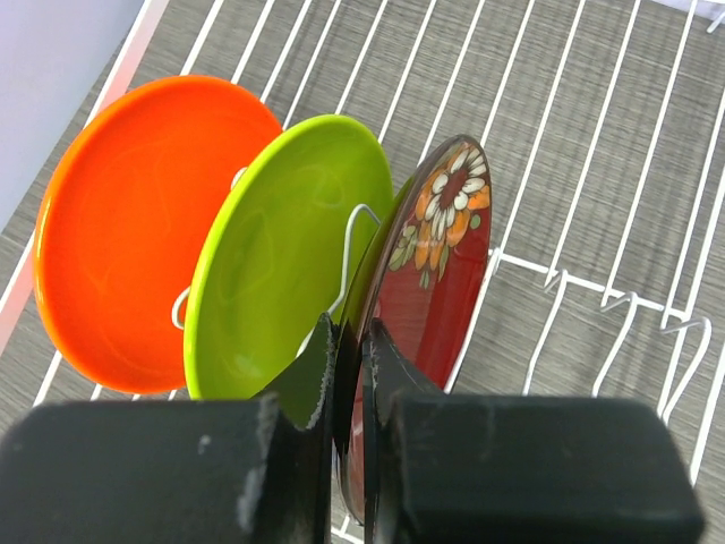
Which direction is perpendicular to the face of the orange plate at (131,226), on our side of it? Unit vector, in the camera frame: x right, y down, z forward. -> [0.82, 0.27, -0.51]
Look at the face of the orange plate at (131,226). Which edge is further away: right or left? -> Right
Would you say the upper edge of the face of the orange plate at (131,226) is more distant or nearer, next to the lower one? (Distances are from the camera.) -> Nearer
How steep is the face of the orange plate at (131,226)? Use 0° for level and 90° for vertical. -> 69°
